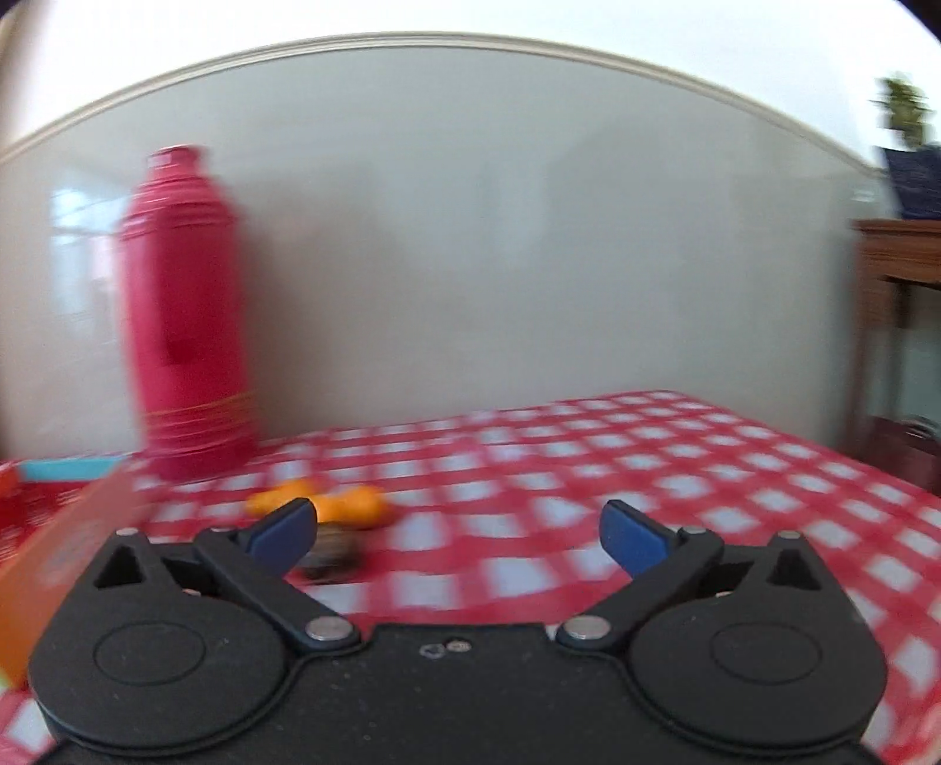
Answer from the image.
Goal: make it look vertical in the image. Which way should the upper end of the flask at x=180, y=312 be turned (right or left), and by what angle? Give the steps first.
Ends: upper x=183, y=145; lower x=204, y=478
Result: Turn it right by 4°

